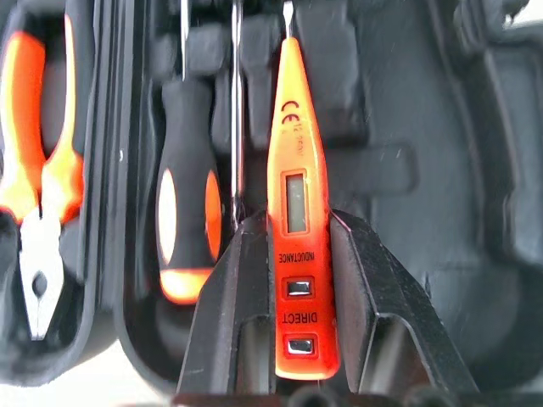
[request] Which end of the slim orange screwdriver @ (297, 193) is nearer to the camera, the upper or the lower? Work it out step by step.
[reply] Ends: upper (288, 1); lower (305, 379)
Axis, lower to upper (right, down, forward): (-0.02, -0.95, 0.30)
Result: lower
